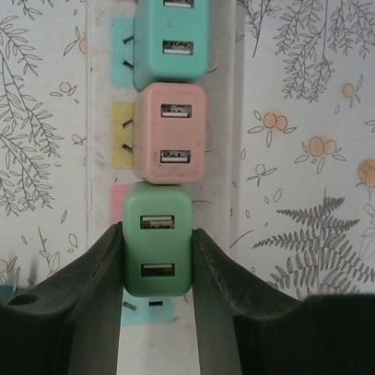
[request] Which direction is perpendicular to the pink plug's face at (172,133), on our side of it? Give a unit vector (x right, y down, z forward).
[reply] x=0.17, y=0.10, z=-0.98
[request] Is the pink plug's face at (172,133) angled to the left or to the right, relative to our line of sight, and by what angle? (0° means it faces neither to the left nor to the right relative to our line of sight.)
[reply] 8 degrees right
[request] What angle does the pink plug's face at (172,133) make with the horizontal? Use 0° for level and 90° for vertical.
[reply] 4 degrees
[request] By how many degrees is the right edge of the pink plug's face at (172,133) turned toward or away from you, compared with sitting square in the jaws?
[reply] 6 degrees away
